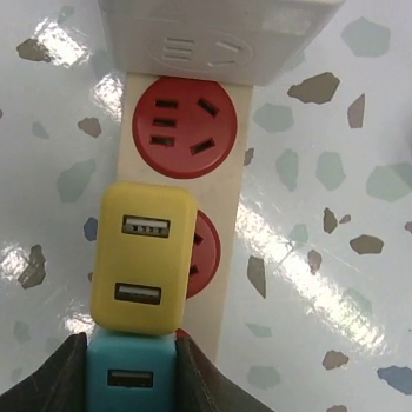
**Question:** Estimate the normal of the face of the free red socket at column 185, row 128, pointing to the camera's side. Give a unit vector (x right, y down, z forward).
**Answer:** x=0.13, y=-0.06, z=-0.99

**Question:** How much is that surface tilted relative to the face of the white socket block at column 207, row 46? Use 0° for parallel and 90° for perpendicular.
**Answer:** 89°.

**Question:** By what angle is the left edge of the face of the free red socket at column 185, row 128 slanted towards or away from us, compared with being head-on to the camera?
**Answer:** 5° towards.

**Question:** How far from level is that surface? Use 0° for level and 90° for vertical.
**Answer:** 2°.

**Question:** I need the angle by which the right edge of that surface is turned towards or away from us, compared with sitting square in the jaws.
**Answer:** 1° towards.

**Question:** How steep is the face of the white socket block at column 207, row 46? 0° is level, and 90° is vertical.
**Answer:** 87°.

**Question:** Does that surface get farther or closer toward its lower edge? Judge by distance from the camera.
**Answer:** Farther.

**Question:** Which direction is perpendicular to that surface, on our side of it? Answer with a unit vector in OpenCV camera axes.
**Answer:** x=-0.11, y=0.99, z=-0.10

